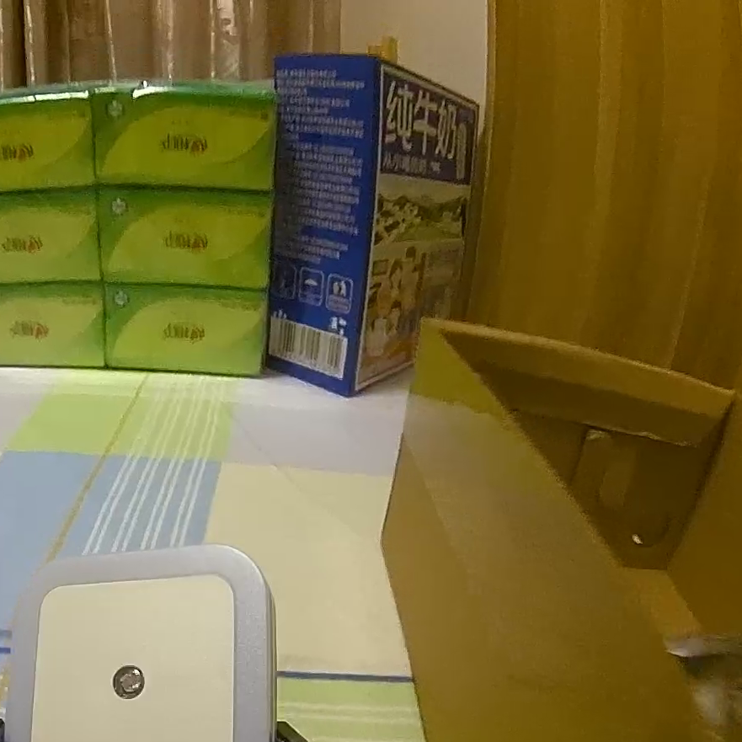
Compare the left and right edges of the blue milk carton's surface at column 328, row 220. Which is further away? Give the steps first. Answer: Normal (right, down, forward): [-0.47, 0.22, -0.86]
Result: the left edge
